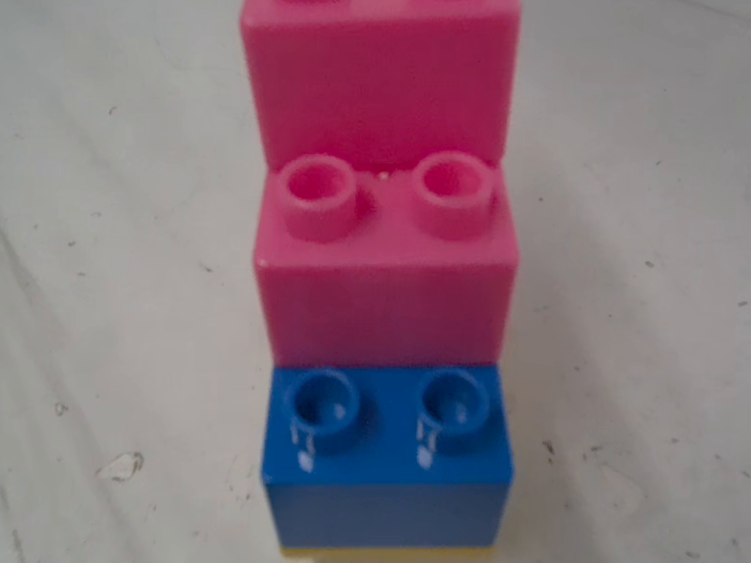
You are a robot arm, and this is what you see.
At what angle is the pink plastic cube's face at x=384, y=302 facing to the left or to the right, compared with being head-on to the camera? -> 3° left.
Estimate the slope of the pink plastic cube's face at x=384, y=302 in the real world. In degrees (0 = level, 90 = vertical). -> 88°.
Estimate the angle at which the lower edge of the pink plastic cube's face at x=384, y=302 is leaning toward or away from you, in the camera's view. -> 46° away.
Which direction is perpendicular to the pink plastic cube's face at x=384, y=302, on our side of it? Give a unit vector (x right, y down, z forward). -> [-0.05, 0.70, -0.71]
